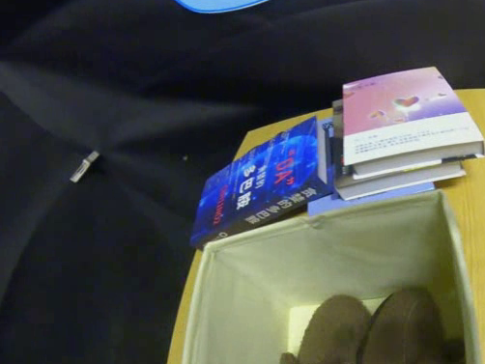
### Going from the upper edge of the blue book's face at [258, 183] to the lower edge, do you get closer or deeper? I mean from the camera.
Closer.

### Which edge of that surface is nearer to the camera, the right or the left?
Right.

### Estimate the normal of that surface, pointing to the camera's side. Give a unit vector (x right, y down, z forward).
(-0.71, -0.54, -0.45)

